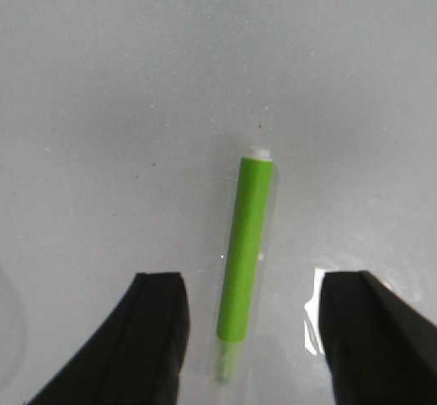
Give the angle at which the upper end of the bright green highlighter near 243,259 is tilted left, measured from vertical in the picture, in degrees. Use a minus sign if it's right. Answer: -9
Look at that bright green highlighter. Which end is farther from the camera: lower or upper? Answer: lower
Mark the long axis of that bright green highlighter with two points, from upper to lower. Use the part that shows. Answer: 260,148 and 224,382
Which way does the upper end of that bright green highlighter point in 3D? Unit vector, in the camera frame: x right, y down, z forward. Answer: [0.14, -0.97, -0.19]
